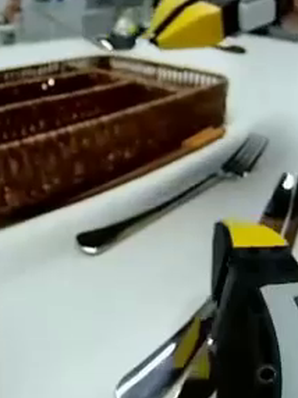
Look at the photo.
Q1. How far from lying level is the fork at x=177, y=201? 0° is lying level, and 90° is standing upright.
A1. 0°

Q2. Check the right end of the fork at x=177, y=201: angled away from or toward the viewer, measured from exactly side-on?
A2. away

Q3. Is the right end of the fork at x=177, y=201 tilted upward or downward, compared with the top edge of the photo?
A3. up

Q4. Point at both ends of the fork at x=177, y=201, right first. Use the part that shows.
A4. x=269, y=142 and x=78, y=247

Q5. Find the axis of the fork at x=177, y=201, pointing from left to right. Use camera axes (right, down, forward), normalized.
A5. [0.74, -0.33, 0.58]

